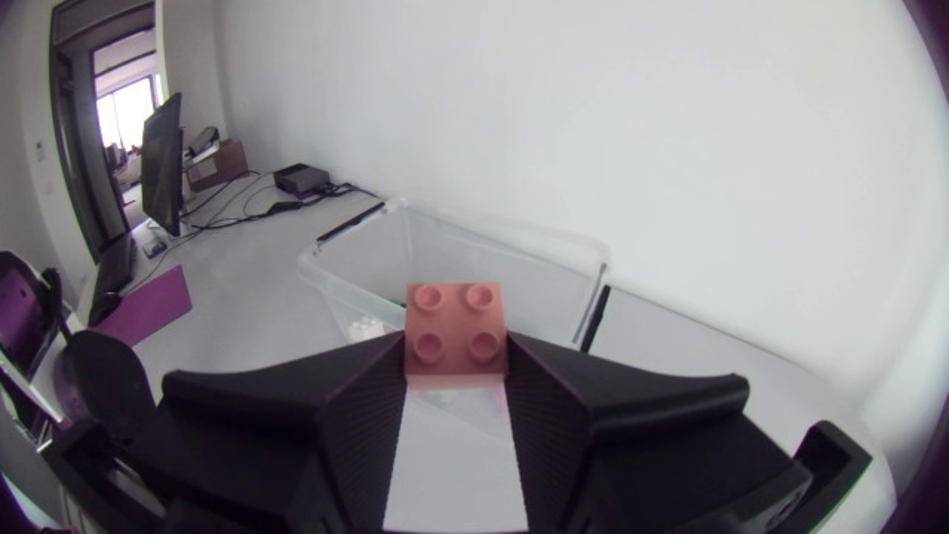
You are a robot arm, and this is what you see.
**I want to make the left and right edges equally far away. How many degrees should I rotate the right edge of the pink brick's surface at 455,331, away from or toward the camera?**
turn it away from the camera by 3°

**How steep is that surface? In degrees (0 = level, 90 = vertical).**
31°

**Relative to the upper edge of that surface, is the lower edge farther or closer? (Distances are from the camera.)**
closer

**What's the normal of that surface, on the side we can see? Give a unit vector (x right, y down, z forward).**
[0.00, -0.41, -0.91]

